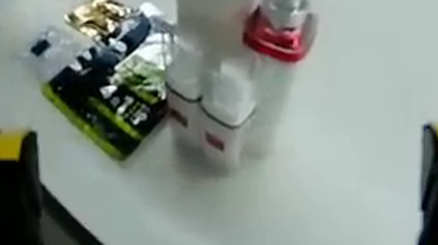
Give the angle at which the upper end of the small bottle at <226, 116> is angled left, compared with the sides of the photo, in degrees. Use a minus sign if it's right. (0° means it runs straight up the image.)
-7

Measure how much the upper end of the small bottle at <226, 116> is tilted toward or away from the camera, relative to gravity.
7 degrees away

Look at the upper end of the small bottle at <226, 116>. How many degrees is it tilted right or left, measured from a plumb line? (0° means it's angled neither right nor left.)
1 degree right

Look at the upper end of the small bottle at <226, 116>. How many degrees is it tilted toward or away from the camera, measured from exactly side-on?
54 degrees toward

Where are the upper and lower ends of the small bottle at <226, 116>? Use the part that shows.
<233, 62> and <220, 170>

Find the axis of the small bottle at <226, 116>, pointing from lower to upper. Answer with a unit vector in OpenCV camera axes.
(0.06, -0.60, -0.80)

